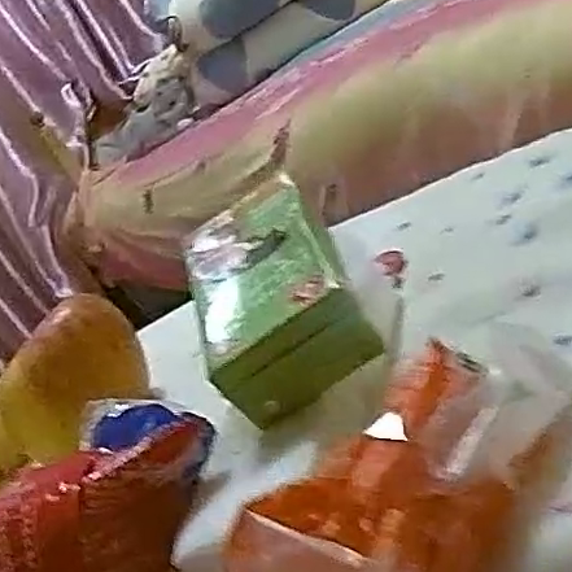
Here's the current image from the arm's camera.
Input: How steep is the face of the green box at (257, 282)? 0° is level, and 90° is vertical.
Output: 18 degrees
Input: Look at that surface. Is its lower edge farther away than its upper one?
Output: No
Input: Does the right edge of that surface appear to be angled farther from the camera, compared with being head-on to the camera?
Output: No
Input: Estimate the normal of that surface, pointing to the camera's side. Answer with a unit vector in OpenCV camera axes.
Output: x=-0.48, y=-0.67, z=-0.56
